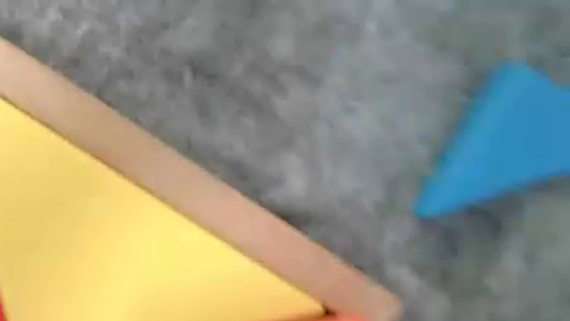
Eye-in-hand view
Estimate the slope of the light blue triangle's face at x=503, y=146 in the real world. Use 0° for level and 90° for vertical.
1 deg
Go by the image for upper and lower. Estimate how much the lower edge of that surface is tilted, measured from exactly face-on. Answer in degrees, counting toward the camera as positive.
-2
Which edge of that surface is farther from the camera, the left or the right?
the right edge
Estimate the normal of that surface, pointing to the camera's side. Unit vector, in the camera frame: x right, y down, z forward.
(0.18, 0.03, -0.98)
